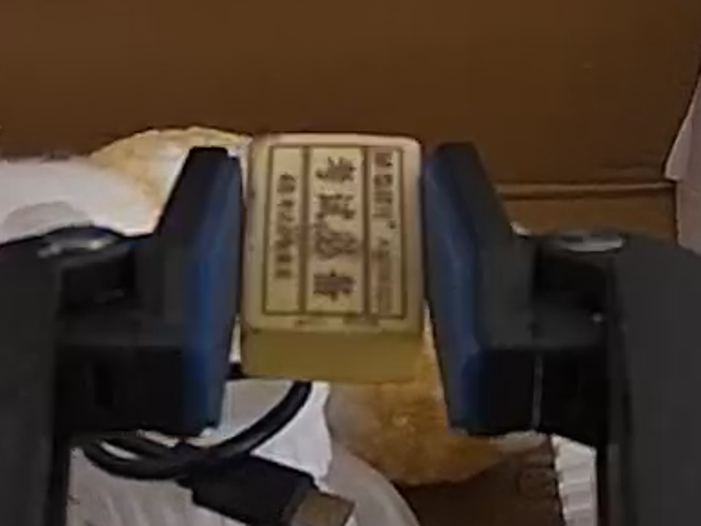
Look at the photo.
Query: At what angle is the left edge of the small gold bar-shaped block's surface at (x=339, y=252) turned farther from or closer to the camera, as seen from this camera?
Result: farther from the camera by 3 degrees
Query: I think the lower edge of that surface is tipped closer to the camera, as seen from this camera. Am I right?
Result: yes
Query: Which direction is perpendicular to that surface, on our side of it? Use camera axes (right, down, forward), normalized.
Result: (-0.04, -0.50, -0.86)
